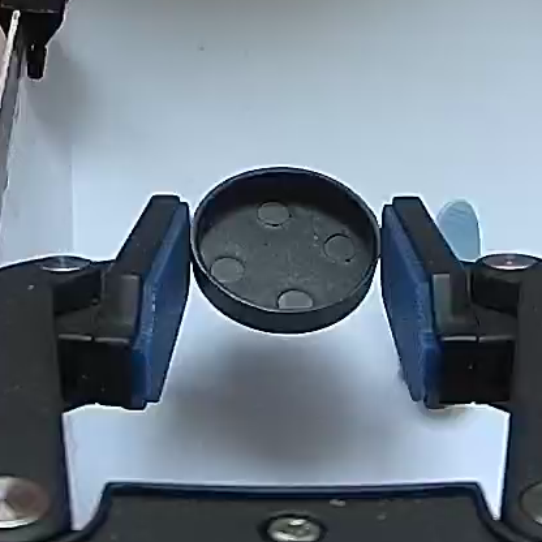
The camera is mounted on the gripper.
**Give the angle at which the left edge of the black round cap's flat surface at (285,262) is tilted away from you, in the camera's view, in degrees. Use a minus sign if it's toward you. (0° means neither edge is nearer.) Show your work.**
Normal (right, down, forward): [0.00, -0.63, -0.77]
Result: 0

